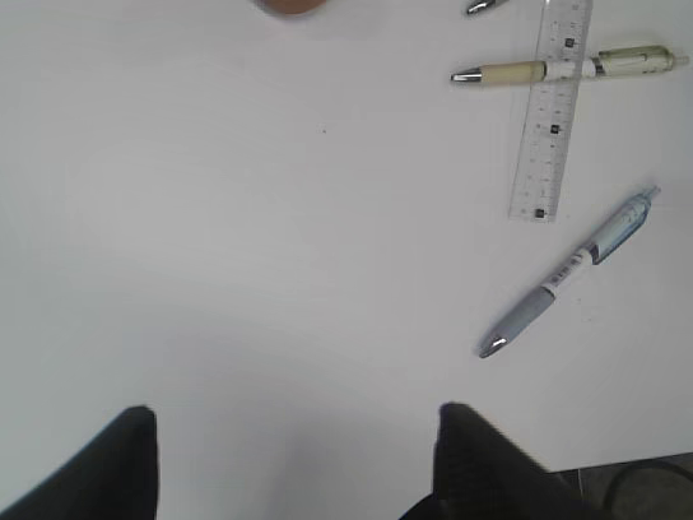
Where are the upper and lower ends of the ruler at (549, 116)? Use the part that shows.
(572, 0) and (528, 221)
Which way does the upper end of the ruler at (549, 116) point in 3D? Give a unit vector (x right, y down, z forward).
[0.19, -0.98, 0.05]
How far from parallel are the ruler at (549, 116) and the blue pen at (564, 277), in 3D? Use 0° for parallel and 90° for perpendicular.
38 degrees
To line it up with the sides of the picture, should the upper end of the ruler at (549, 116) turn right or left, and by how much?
turn it 11 degrees left
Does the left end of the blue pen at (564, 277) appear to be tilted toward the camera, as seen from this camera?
yes
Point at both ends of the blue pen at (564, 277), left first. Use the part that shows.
(479, 354) and (660, 190)
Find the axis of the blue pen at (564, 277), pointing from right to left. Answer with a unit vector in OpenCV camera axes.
[-0.74, 0.65, -0.17]
